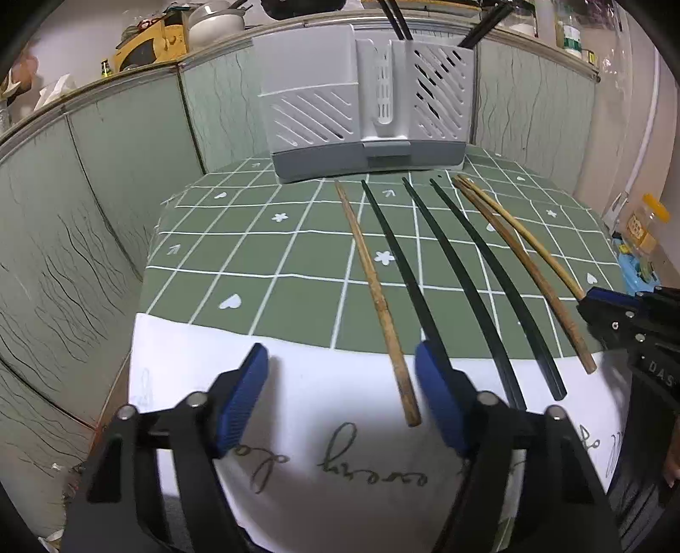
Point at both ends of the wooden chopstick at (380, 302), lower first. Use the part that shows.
(416, 425) and (338, 180)

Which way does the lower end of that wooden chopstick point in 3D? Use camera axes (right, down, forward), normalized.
[0.15, 0.70, -0.69]

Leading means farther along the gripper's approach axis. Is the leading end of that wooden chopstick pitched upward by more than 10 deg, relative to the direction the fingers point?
yes

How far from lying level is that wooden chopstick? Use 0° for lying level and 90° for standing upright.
1 deg

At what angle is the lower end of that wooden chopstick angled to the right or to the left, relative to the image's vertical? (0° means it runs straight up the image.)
right by 18 deg

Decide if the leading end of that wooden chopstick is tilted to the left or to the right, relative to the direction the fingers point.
left

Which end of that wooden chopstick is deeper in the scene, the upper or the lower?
upper

